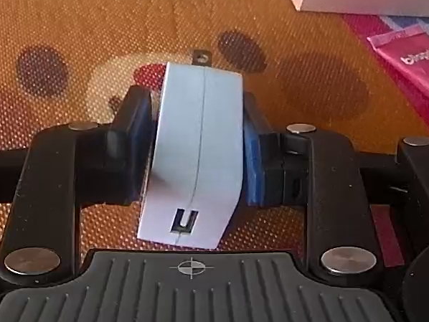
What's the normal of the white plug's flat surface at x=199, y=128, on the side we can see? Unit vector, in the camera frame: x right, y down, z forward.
[0.13, -0.61, -0.78]
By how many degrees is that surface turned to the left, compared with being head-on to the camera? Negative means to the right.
-9
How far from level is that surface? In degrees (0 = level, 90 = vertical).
7°
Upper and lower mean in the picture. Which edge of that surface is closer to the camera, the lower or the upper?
lower
